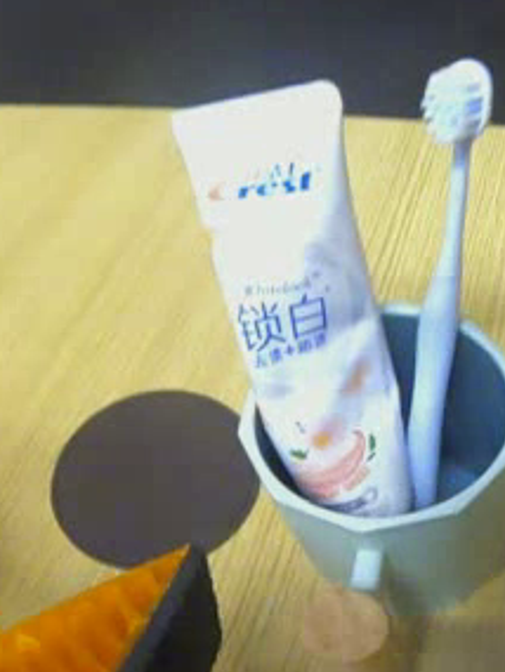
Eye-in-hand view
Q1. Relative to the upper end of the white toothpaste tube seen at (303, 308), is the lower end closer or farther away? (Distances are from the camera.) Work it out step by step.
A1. Ends: lower (361, 521); upper (252, 93)
Axis, upper to lower (right, down, forward): x=0.23, y=0.89, z=0.40
Result: farther away

